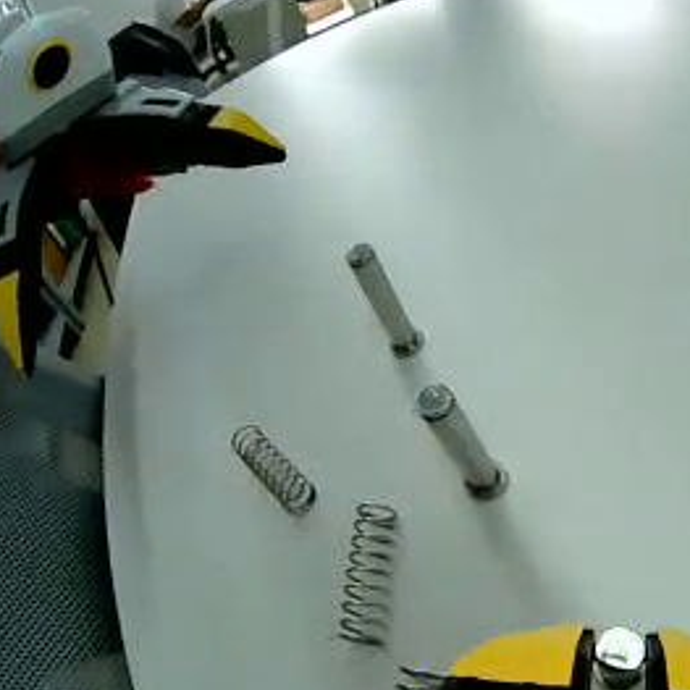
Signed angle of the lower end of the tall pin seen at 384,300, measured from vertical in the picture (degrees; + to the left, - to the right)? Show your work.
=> Ends: lower 414,352; upper 355,246
Result: -29
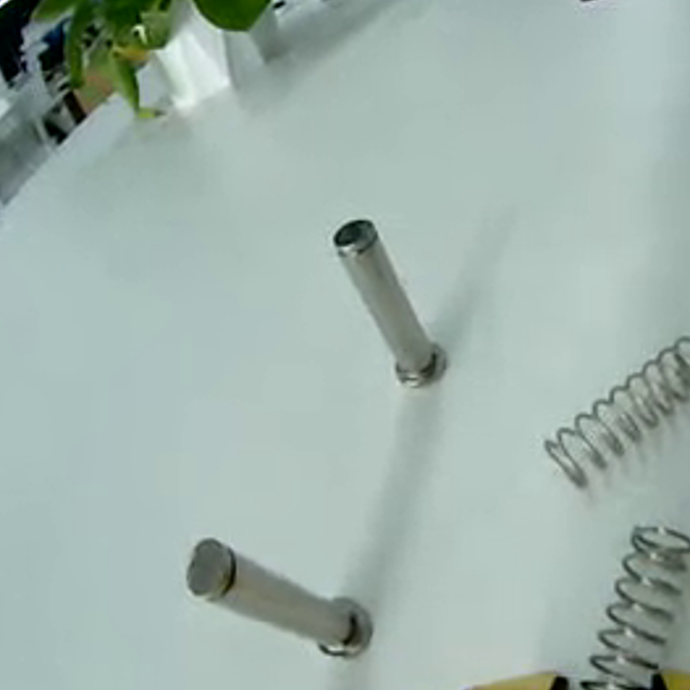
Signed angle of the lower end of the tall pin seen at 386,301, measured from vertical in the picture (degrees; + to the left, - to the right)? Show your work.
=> Ends: lower 427,380; upper 348,221
Result: -26
